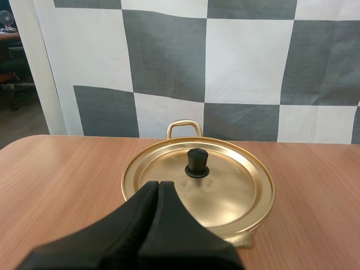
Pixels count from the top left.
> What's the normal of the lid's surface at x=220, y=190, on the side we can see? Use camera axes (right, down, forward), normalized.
x=0.05, y=-0.89, z=-0.45
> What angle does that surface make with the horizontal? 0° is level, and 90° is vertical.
4°
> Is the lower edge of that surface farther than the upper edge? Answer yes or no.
no
